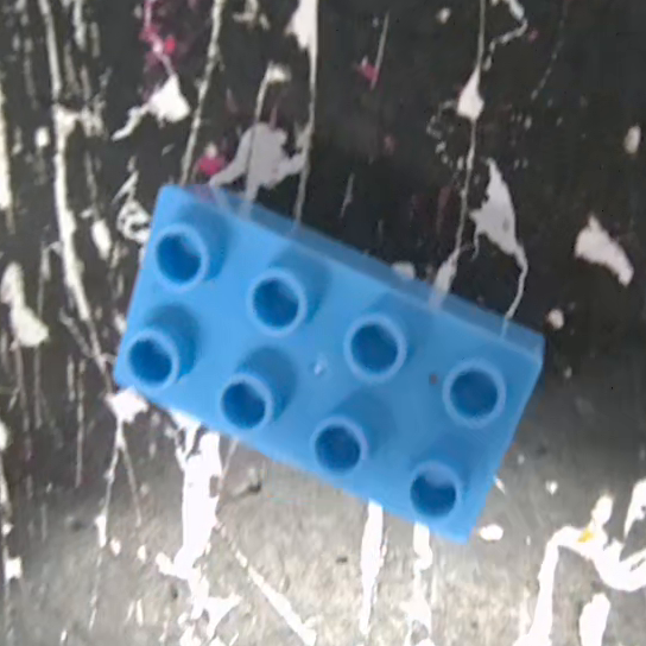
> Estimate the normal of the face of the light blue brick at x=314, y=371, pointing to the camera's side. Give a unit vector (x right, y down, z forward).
x=-0.29, y=0.13, z=-0.95
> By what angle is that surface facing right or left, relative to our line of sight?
left by 18°
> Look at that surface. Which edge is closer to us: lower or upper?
the upper edge
